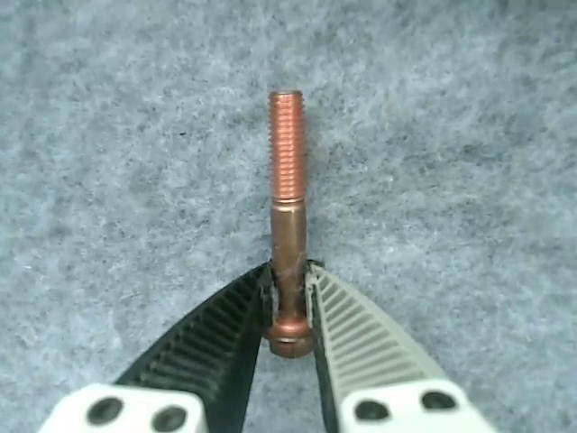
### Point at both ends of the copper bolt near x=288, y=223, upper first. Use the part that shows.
x=286, y=91 and x=290, y=357

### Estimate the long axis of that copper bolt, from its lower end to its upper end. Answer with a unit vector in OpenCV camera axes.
[-0.02, -0.96, -0.28]

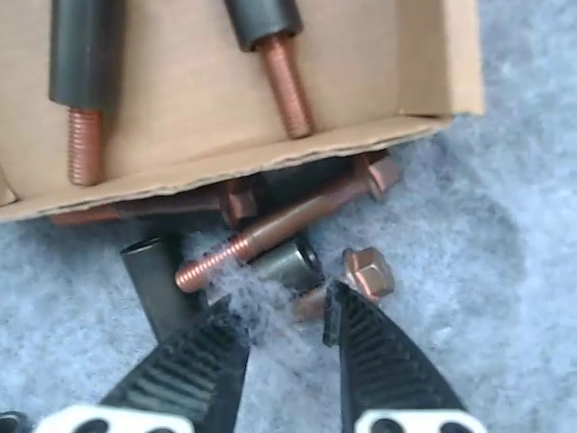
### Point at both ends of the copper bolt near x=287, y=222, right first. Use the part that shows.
x=394, y=161 and x=177, y=284

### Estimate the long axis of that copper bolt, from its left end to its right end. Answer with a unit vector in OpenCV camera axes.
[0.83, -0.47, -0.29]

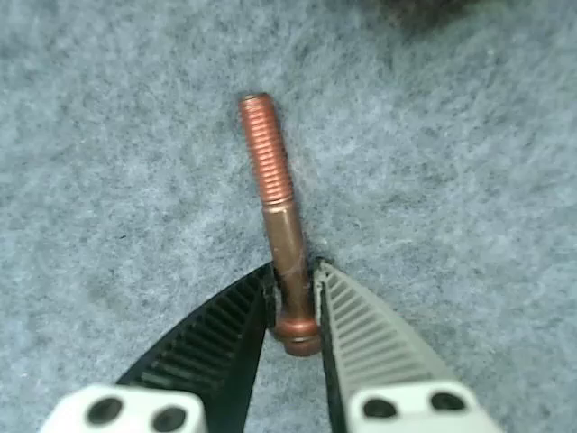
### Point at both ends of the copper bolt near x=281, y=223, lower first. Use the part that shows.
x=306, y=355 and x=257, y=93

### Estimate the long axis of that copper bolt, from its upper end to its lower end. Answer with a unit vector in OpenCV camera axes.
[0.17, 0.93, 0.32]

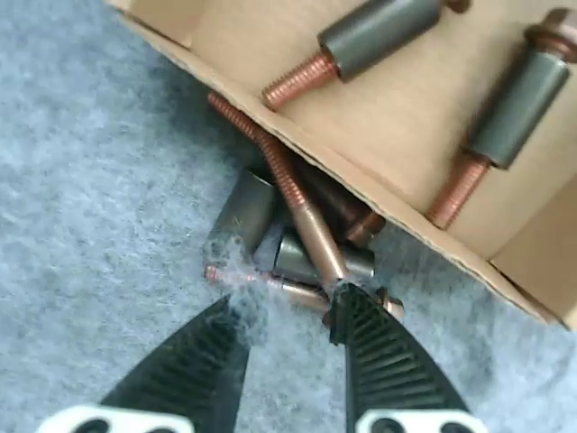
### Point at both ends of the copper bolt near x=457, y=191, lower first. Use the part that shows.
x=434, y=225 and x=482, y=156

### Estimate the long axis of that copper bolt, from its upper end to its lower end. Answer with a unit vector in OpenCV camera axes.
[-0.49, 0.83, 0.26]

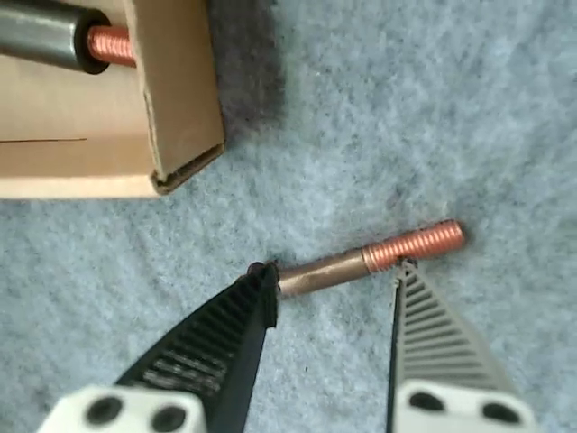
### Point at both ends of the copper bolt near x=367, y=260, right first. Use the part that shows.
x=462, y=230 and x=280, y=287

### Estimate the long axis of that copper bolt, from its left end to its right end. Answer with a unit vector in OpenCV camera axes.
[0.85, -0.33, -0.41]

